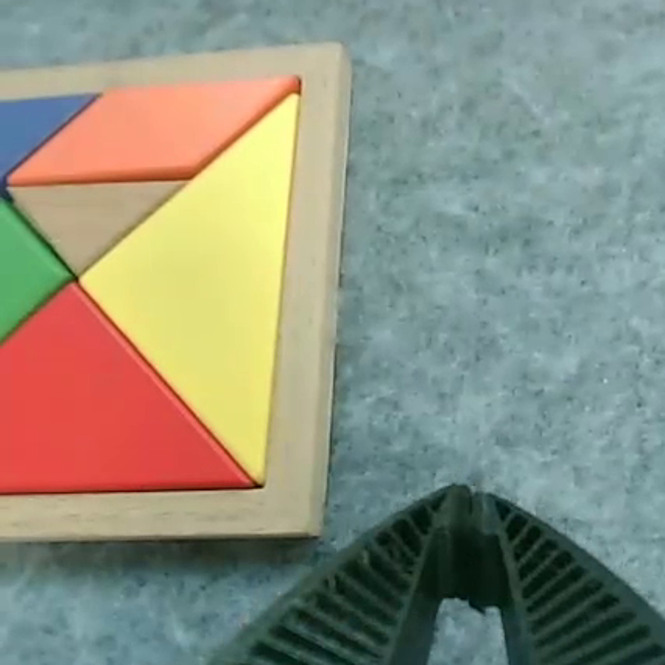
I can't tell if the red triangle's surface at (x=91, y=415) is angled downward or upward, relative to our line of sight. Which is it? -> Upward.
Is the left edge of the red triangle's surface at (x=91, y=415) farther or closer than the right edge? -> Farther.
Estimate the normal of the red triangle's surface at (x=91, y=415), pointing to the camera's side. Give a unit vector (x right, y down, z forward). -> (-0.34, -0.30, -0.89)
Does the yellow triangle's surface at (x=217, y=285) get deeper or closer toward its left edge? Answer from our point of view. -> Deeper.
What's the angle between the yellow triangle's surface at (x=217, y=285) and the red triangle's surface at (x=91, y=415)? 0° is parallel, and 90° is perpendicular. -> 3 degrees.
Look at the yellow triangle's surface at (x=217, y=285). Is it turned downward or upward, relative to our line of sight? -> Upward.
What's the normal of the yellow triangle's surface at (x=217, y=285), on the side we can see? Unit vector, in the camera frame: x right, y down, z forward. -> (-0.31, -0.33, -0.89)
